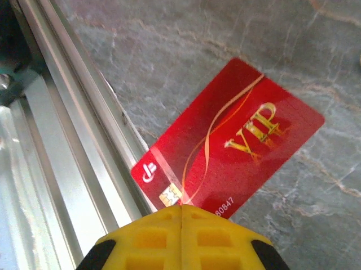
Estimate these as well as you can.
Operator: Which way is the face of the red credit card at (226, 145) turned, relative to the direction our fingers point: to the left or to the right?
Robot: left
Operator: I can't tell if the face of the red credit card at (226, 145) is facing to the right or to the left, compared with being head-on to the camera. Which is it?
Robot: left
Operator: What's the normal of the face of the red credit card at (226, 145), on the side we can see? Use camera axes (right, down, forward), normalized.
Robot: [-0.38, -0.20, -0.90]
